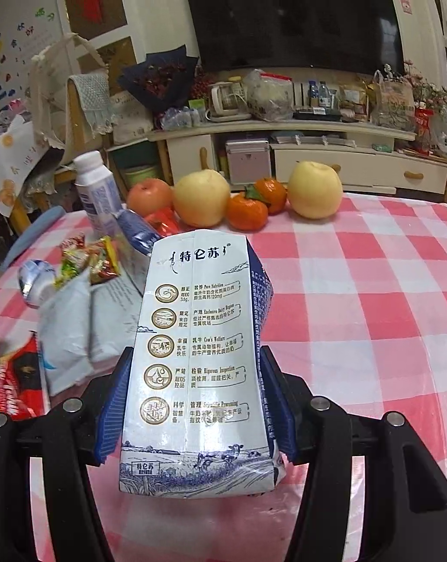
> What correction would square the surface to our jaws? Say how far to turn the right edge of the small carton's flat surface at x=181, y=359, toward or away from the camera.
Turn it away from the camera by 9 degrees
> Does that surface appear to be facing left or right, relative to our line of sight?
Left
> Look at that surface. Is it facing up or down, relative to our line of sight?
Up
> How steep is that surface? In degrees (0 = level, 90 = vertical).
9 degrees
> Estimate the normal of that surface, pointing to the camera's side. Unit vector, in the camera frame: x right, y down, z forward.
[-0.08, -0.64, -0.76]
